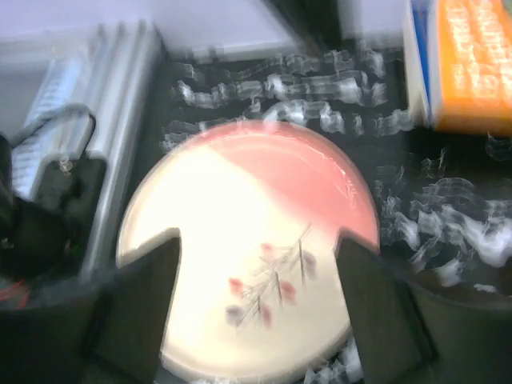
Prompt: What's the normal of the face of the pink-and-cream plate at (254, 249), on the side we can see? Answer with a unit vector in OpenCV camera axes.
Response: [-0.14, -0.43, -0.89]

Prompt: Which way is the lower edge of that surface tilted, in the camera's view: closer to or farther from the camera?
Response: Closer to the camera.

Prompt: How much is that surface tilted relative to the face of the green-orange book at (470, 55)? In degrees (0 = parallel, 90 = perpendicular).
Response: 1 degree.

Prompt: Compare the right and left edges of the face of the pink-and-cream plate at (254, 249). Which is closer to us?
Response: The right edge.

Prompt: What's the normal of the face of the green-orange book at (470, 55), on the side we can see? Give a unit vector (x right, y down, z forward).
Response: [-0.12, -0.44, -0.89]

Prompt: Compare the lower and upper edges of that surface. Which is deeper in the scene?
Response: The upper edge.

